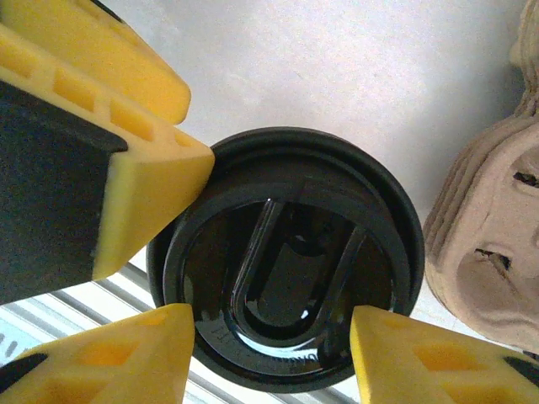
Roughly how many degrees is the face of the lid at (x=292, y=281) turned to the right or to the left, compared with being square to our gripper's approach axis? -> To the left by 4 degrees.
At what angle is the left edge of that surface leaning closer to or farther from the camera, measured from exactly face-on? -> Farther from the camera by 1 degree.
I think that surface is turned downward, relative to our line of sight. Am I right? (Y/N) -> Y
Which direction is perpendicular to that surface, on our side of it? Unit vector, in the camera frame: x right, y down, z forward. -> [-0.08, 0.34, -0.94]
